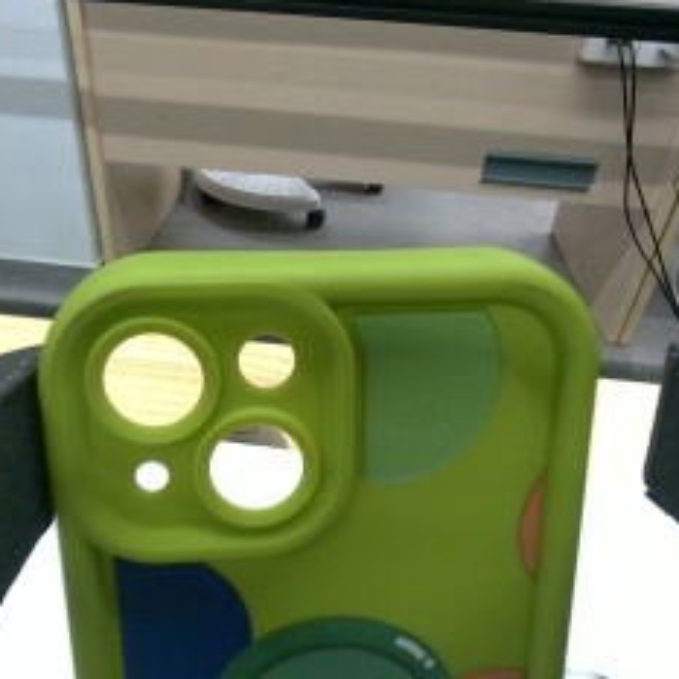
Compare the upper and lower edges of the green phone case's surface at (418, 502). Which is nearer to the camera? Upper.
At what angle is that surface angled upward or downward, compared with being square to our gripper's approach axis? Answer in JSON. {"direction": "up", "degrees": 4}
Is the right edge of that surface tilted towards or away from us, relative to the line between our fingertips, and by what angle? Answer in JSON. {"direction": "away", "degrees": 2}
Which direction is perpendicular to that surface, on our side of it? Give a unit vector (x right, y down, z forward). (0.10, 0.24, -0.96)
